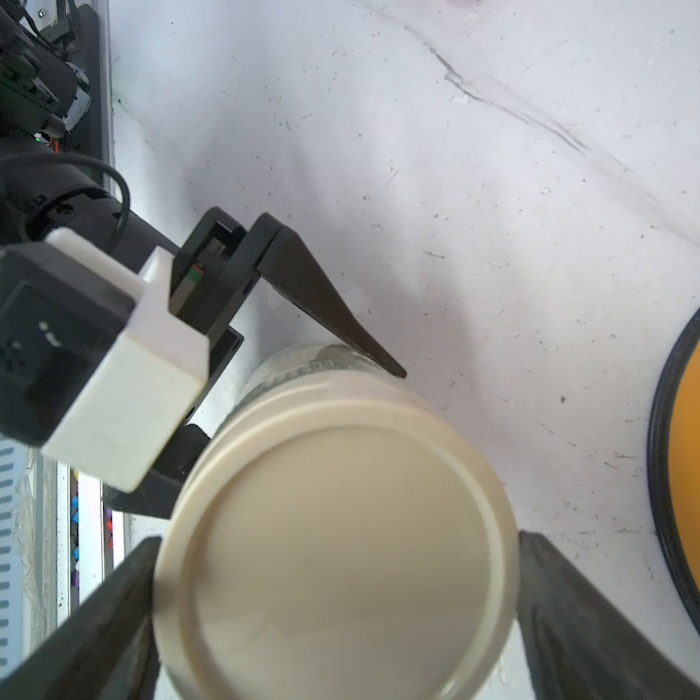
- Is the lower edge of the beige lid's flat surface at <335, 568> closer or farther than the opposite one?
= farther
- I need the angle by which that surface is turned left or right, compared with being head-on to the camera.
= 1 degree right
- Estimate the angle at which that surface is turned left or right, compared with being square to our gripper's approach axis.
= 2 degrees right
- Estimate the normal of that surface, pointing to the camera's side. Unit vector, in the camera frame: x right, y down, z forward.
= [0.05, 0.07, -1.00]
